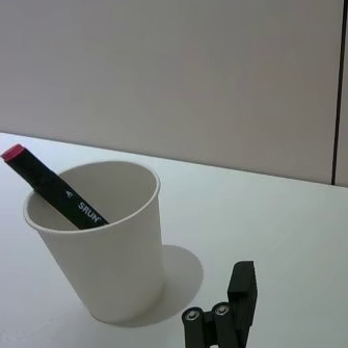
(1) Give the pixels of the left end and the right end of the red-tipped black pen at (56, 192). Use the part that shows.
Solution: (8, 149) and (99, 230)
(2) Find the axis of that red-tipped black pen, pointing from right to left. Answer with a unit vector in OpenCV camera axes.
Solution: [-0.63, -0.73, -0.26]
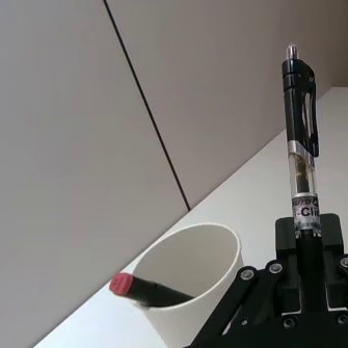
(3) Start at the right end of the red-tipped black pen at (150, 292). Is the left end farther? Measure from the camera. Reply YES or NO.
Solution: NO
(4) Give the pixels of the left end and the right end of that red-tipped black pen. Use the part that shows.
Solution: (109, 282) and (190, 302)
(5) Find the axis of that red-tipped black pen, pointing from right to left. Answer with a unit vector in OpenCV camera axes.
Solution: [-0.63, -0.39, -0.66]
